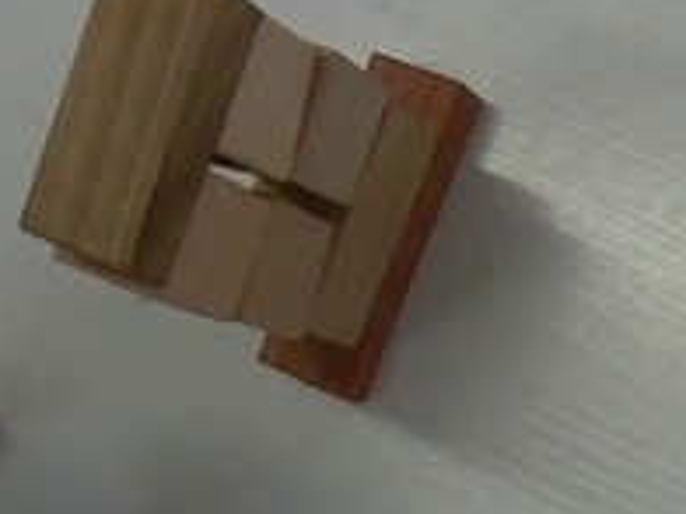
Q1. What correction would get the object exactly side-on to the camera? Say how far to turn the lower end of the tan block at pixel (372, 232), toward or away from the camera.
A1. turn it away from the camera by 2°

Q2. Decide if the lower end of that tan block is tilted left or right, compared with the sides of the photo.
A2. left

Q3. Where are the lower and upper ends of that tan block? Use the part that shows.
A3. (329, 343) and (417, 117)

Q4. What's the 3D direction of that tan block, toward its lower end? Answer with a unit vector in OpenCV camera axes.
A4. x=-0.38, y=0.93, z=-0.01

